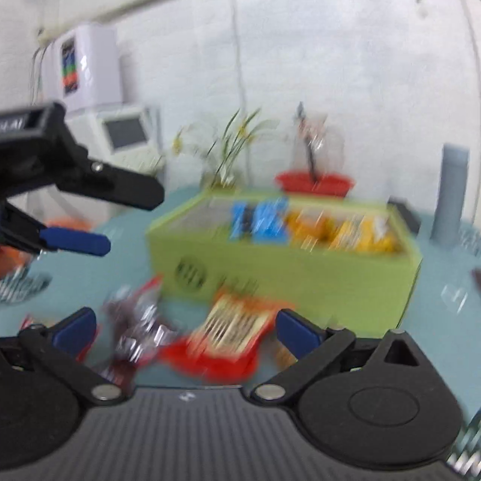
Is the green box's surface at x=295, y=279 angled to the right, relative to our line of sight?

no

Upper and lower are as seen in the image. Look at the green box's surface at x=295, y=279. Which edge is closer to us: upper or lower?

the upper edge

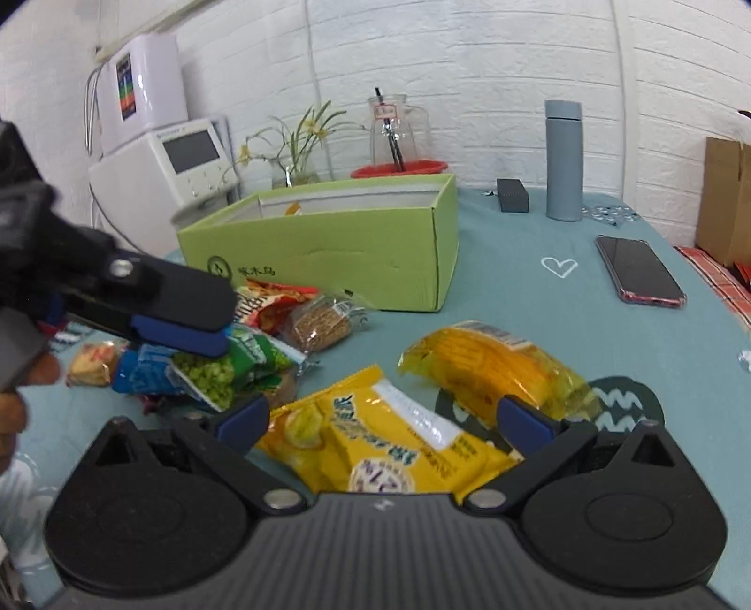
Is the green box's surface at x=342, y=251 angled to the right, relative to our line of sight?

no

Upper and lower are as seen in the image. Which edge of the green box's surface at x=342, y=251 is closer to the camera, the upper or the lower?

the upper edge

